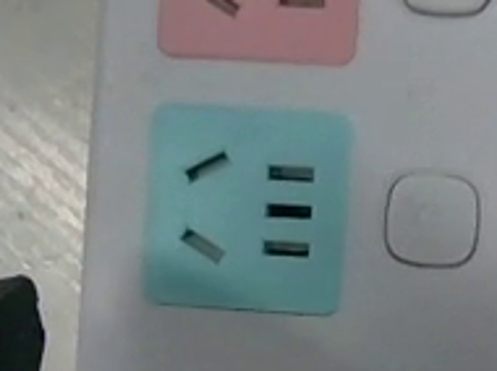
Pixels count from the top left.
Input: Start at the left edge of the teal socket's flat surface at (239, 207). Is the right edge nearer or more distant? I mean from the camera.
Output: nearer
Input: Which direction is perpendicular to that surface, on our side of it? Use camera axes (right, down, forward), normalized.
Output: x=-0.18, y=-0.01, z=-0.98
